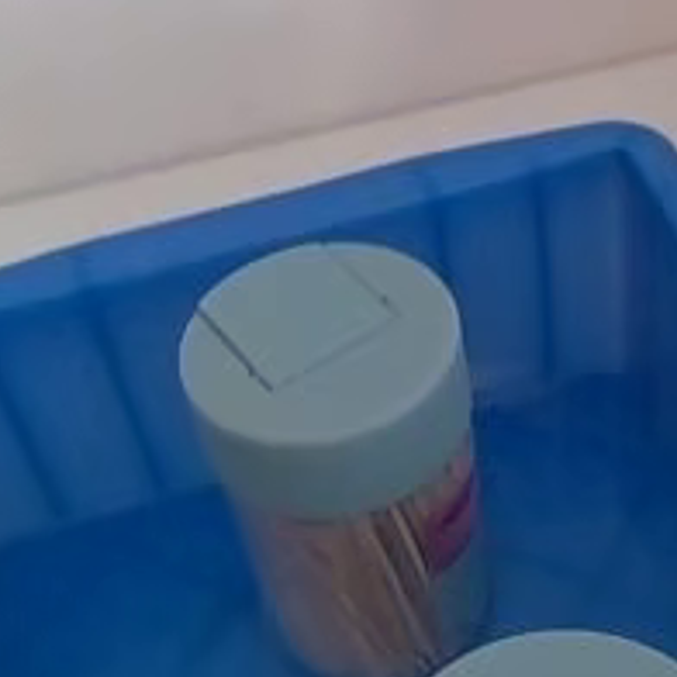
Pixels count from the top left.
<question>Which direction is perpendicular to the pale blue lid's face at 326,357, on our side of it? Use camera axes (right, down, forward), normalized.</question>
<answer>(-0.13, -0.71, -0.69)</answer>
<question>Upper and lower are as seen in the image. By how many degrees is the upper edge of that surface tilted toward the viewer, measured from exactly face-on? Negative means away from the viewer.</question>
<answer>-45</answer>
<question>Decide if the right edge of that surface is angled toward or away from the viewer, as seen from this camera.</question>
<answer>toward</answer>
